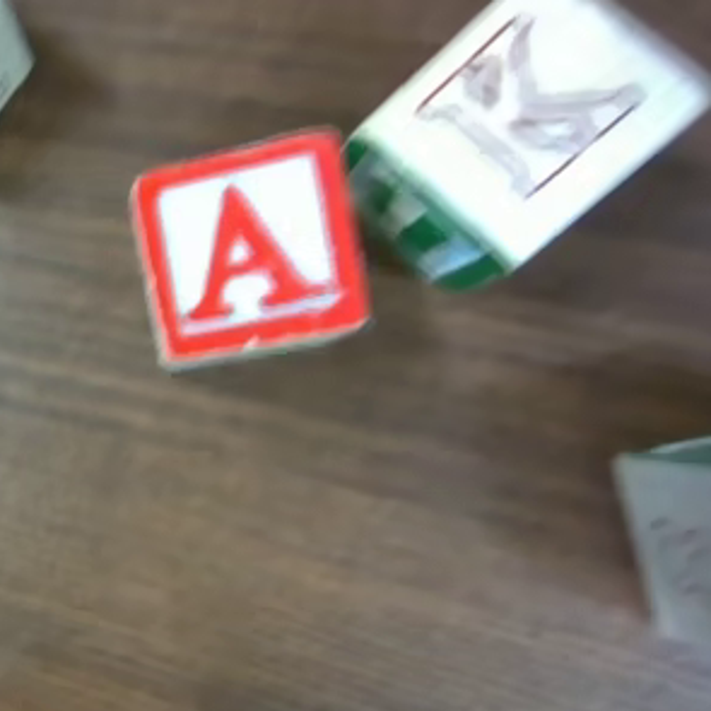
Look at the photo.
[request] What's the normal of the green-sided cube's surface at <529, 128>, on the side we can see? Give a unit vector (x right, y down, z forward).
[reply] (0.21, -0.06, -0.98)
